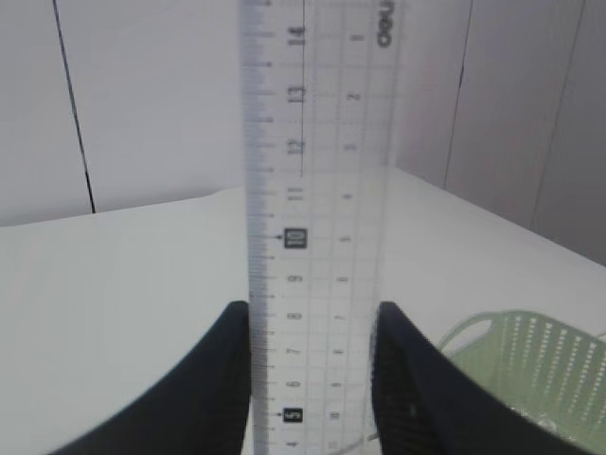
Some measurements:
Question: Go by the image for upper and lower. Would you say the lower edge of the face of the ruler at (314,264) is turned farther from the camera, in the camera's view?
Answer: Yes

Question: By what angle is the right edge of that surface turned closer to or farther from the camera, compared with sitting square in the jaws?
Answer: 5 deg farther from the camera

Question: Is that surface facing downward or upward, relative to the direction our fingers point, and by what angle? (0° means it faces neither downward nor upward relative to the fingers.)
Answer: 2 deg downward

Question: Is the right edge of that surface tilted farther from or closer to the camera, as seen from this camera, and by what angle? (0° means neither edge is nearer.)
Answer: 7 deg farther from the camera

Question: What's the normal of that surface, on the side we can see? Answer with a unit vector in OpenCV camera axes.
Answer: (0.08, 0.41, -0.91)

